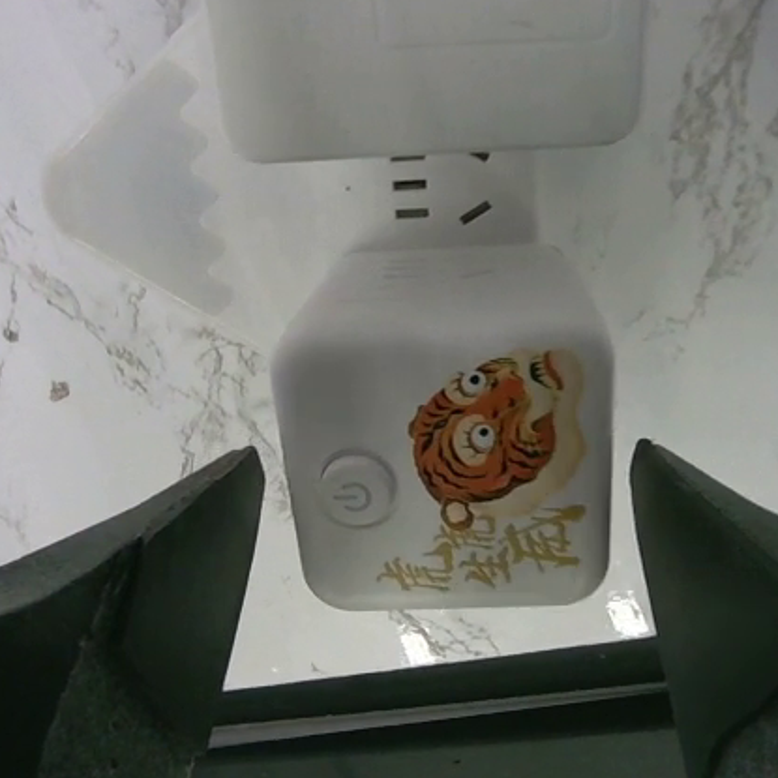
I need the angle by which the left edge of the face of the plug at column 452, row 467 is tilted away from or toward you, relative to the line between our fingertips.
2° away from me
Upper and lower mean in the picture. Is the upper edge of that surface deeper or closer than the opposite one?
closer
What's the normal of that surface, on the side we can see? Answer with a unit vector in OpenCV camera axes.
x=-0.12, y=0.38, z=-0.92
